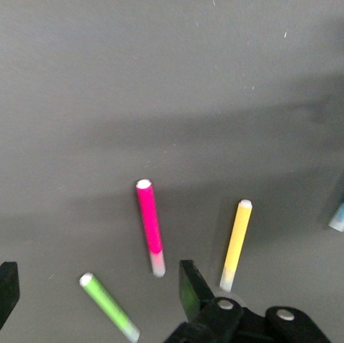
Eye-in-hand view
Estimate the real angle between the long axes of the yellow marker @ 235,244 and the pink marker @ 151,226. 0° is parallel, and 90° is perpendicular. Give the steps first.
Ends: lower 224,290; upper 246,200
Axis, upper to lower (right, down, forward): [-0.10, 0.92, 0.38]
Other ends: upper 143,179; lower 160,276
Other axis, lower to upper: [-0.12, -0.91, -0.40]
Result: 13°
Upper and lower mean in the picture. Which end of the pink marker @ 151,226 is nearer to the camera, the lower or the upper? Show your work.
Ends: upper 143,179; lower 160,276
Axis, lower to upper (right, down, forward): [-0.12, -0.91, -0.40]
Result: the upper end
